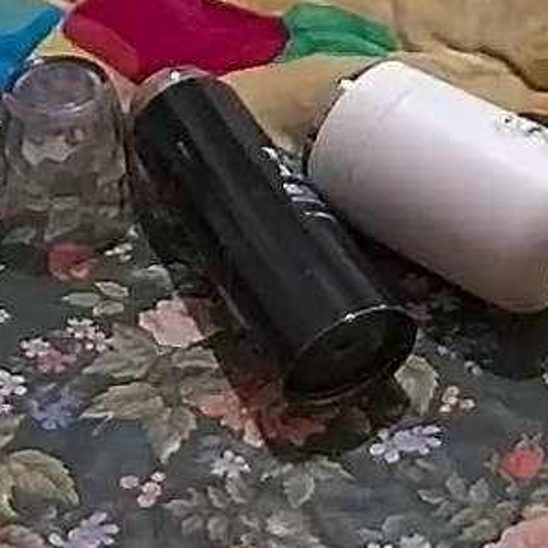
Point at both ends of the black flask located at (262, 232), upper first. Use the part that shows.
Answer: (158, 73) and (367, 388)
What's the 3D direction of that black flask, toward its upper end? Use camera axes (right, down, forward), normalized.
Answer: x=-0.42, y=-0.66, z=0.62
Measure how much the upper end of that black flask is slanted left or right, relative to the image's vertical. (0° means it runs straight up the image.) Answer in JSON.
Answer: {"direction": "left", "degrees": 34}
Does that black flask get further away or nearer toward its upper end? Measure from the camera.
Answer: further away
